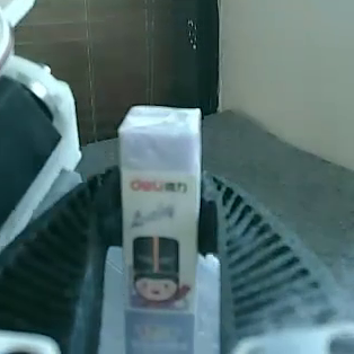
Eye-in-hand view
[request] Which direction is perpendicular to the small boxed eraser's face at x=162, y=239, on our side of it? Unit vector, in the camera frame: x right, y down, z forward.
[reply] [-0.09, 0.35, -0.93]
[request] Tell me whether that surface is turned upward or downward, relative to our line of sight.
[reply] Down
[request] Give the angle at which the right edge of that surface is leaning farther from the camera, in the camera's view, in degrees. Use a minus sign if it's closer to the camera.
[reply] -8
